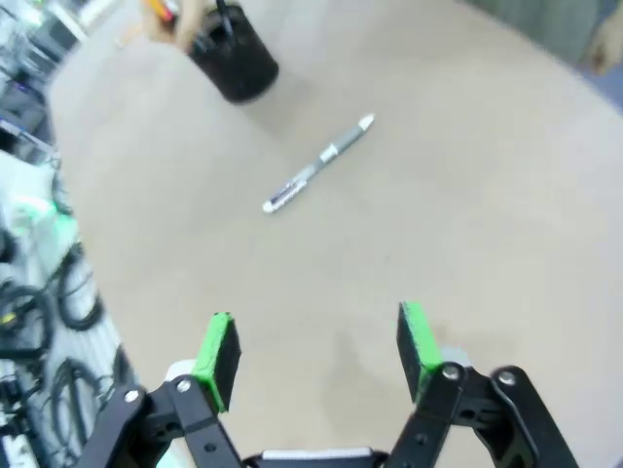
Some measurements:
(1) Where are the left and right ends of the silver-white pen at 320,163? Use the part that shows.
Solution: 265,212 and 375,115
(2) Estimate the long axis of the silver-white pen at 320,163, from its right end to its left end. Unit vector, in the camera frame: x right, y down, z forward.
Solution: x=-0.75, y=0.66, z=0.07
